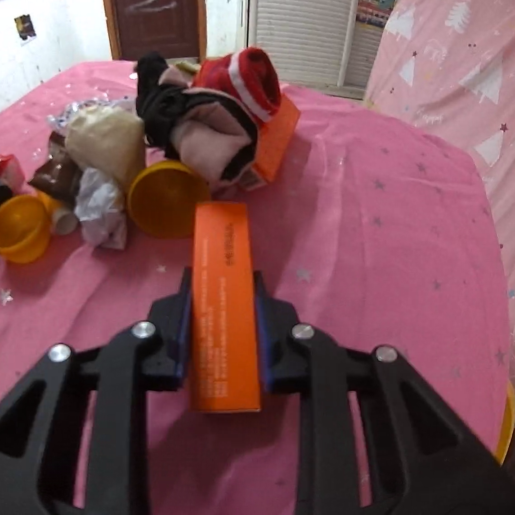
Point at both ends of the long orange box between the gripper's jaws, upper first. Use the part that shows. (x=220, y=201) and (x=225, y=413)
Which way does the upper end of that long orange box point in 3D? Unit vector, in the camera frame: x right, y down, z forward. x=-0.09, y=-0.86, z=0.50
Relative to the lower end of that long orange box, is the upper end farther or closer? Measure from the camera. farther
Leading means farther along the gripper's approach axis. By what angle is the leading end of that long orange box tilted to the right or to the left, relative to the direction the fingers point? 1° left
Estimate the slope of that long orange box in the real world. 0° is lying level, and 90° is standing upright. 1°
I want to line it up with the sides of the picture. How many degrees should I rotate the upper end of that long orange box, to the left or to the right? turn it 1° right
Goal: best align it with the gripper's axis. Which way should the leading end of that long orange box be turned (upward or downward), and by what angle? turn it 35° down
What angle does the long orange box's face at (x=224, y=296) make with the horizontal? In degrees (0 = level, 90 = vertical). 2°
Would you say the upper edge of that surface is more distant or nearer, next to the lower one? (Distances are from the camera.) more distant
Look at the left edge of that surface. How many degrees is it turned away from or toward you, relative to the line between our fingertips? 0°
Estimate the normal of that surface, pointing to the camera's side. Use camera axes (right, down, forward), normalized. x=0.10, y=-0.51, z=-0.85
